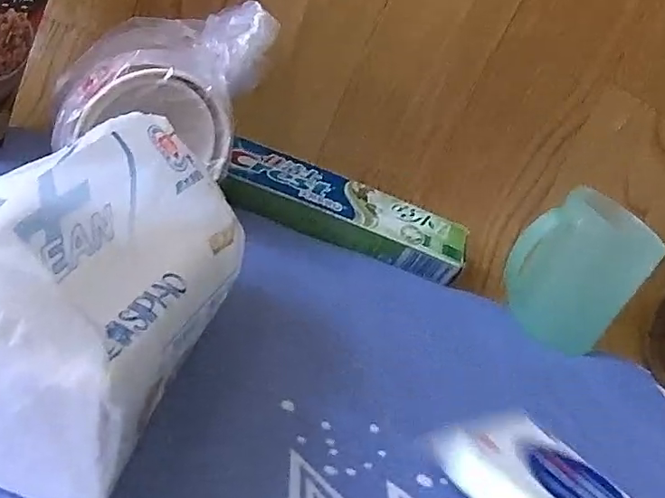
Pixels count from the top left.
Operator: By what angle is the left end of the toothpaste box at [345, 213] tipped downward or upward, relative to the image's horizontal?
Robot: 23 degrees up.
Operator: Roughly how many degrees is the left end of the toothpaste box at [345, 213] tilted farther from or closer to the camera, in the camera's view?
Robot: 5 degrees closer.
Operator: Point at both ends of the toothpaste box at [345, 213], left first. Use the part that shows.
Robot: [224, 164] and [464, 264]
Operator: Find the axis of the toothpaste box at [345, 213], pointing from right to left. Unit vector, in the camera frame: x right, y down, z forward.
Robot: [-0.92, -0.38, -0.09]
